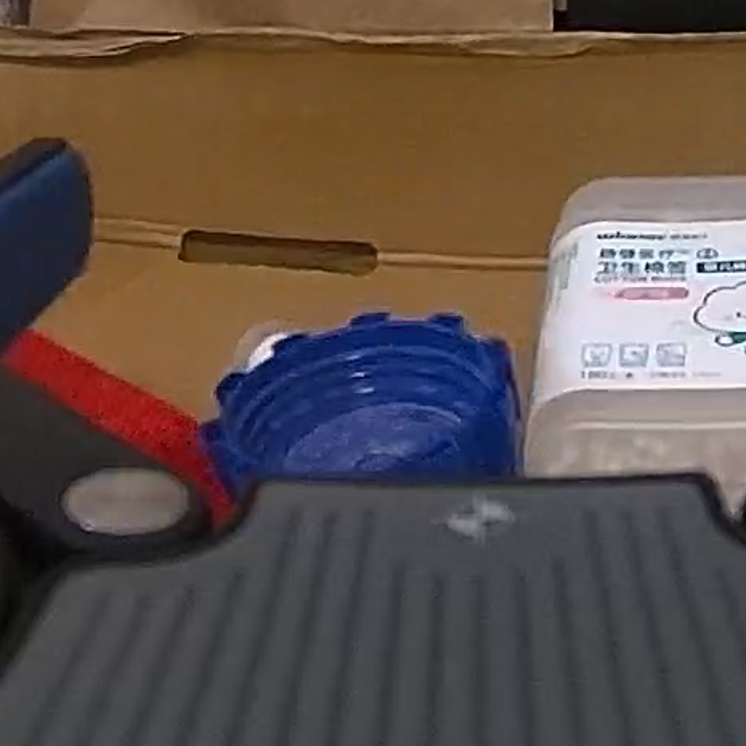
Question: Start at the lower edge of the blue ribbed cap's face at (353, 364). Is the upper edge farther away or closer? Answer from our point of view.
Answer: farther away

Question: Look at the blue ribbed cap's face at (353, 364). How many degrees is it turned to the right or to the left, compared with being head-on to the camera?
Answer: left by 11 degrees

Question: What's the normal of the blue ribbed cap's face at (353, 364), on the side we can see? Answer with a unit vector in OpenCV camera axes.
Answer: (-0.13, -0.64, -0.75)

